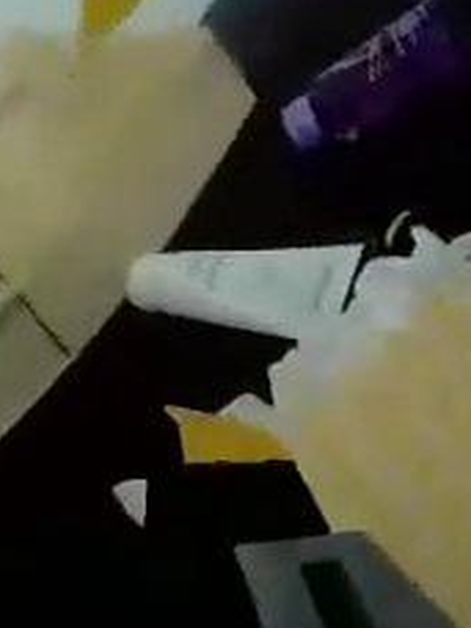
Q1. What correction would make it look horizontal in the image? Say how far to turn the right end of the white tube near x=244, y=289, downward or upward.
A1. Turn it 4° upward.

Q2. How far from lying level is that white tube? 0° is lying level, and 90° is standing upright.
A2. 13°.

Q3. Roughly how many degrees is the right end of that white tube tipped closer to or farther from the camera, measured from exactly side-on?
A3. 29° closer to the camera.

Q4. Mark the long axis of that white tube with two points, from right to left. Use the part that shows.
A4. x=357, y=295 and x=129, y=279

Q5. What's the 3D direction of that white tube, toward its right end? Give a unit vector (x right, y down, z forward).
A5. [0.88, 0.12, -0.47]

